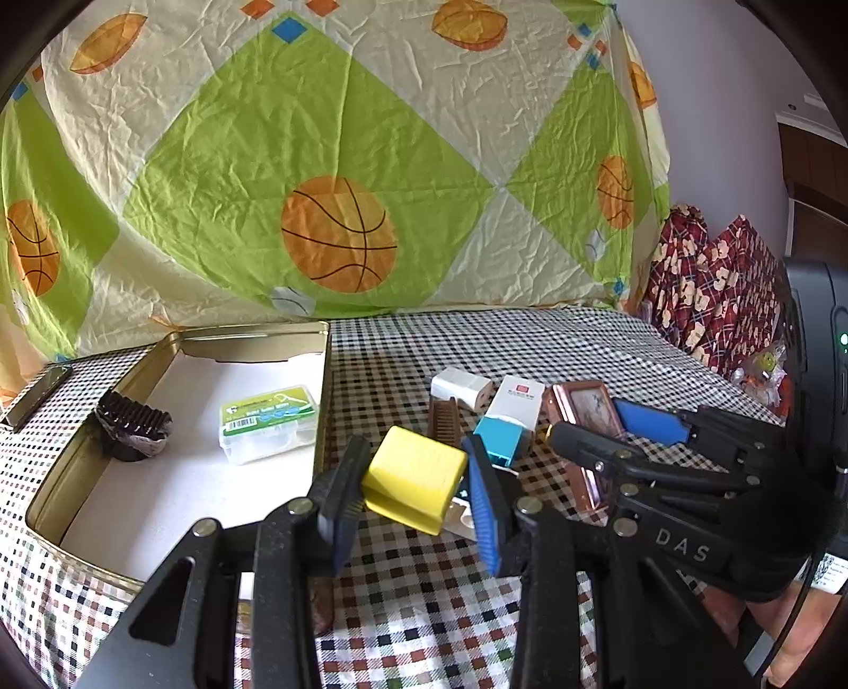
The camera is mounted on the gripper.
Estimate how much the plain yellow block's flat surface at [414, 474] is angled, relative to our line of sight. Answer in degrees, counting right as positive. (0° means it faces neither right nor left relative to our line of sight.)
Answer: 1
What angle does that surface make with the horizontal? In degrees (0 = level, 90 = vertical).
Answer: 23 deg
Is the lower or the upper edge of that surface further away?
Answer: upper
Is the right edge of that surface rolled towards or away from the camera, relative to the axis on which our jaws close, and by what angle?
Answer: 0 deg
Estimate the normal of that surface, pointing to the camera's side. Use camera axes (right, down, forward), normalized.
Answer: (0.03, -0.69, -0.72)
